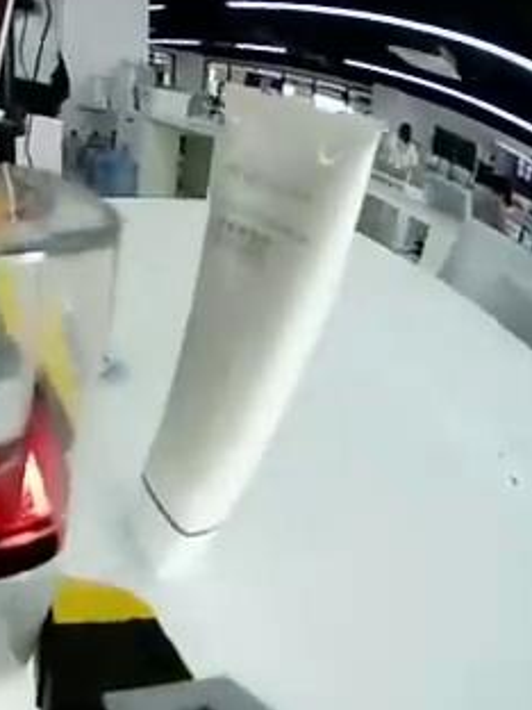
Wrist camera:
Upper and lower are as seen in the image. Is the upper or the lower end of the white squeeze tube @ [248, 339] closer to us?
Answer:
upper
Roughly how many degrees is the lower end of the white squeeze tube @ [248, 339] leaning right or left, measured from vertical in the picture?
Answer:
left by 17 degrees
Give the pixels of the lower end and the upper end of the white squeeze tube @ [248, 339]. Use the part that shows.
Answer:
[149, 569] and [298, 95]
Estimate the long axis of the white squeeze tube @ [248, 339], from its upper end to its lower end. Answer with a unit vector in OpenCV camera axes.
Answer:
x=-0.33, y=0.87, z=0.37
